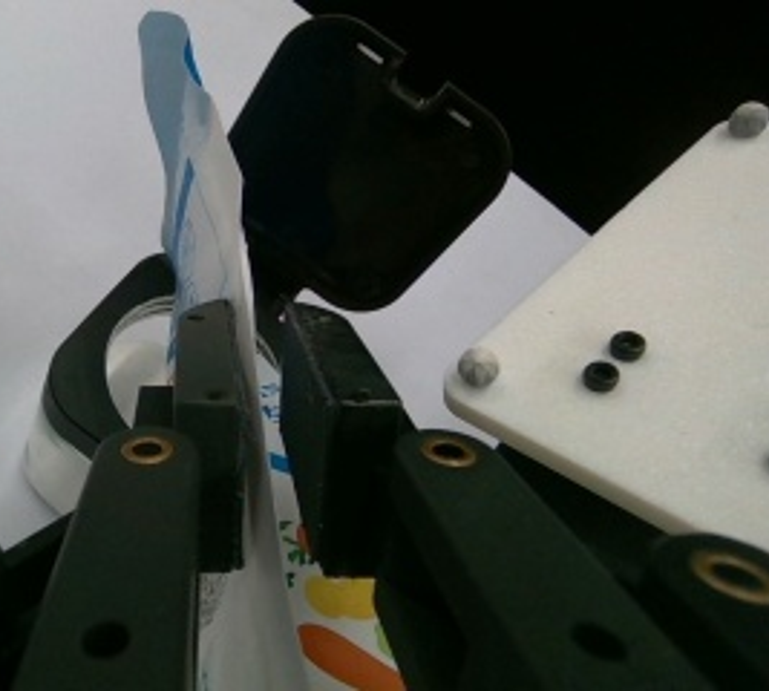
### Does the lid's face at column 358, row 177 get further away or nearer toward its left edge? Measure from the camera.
further away

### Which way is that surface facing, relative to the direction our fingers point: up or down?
down

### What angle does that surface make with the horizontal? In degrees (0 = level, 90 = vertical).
77°

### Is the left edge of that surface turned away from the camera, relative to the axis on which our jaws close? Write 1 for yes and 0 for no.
1

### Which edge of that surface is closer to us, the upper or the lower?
upper

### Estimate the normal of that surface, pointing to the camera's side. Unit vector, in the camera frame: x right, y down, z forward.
x=-0.19, y=0.51, z=-0.84

